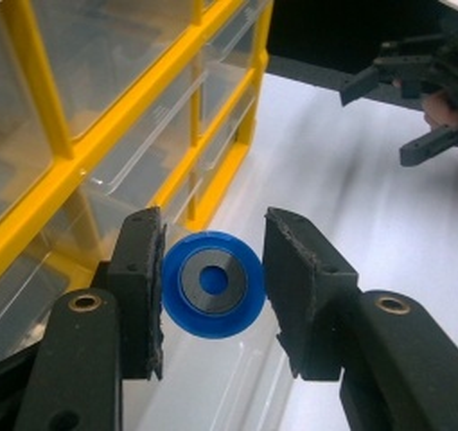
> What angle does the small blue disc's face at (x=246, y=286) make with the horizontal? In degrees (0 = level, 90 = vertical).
18 deg
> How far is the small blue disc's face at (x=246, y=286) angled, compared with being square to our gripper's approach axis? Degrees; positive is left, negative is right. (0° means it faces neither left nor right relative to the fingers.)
-1
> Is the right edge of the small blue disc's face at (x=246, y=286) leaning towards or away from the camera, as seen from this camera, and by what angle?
away by 11 deg
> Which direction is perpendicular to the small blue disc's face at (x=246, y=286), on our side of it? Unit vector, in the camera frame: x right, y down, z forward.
x=0.14, y=-0.30, z=-0.94
